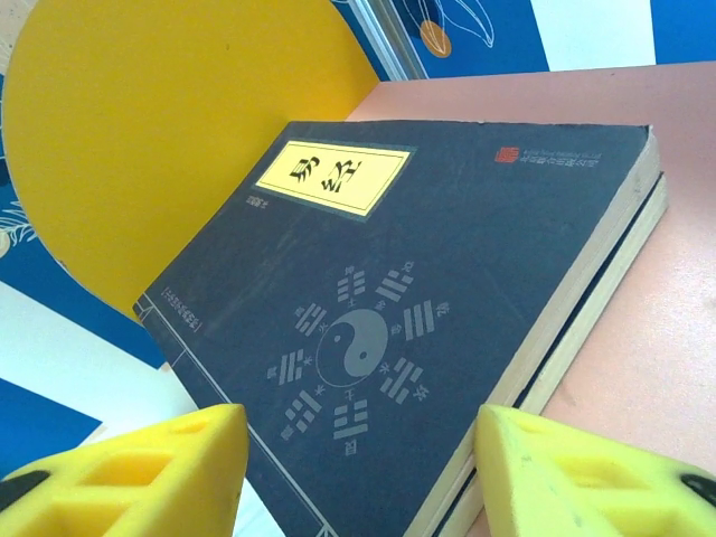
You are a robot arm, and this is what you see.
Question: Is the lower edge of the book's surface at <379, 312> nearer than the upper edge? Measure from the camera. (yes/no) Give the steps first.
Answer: Normal (right, down, forward): [-0.54, -0.55, -0.63]
Result: Yes

